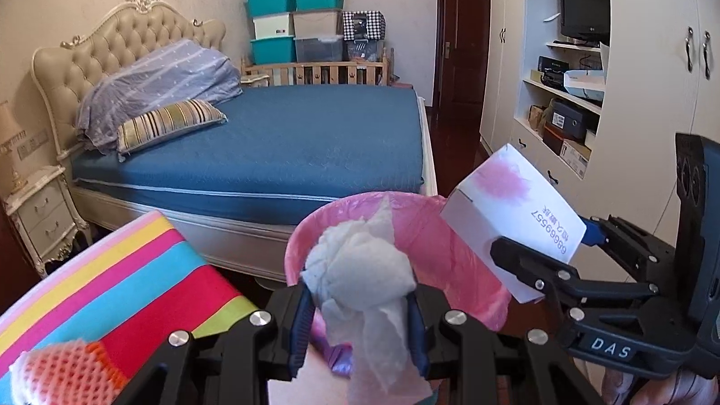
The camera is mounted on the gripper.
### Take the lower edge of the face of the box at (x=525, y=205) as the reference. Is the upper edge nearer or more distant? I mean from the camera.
more distant

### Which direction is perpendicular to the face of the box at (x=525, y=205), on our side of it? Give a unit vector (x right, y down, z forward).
(0.06, -0.48, -0.87)

